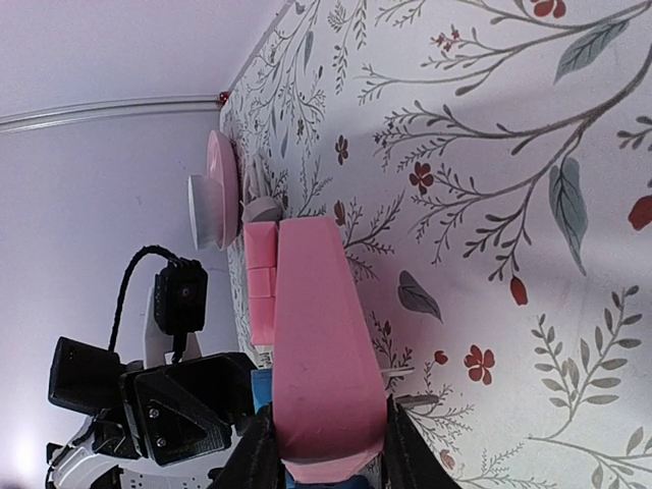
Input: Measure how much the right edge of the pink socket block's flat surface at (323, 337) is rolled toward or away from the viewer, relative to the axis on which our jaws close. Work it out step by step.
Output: Normal (right, down, forward): (-0.01, -0.87, -0.50)
Line between the fingertips: (1.00, -0.02, -0.01)
Result: away by 1°
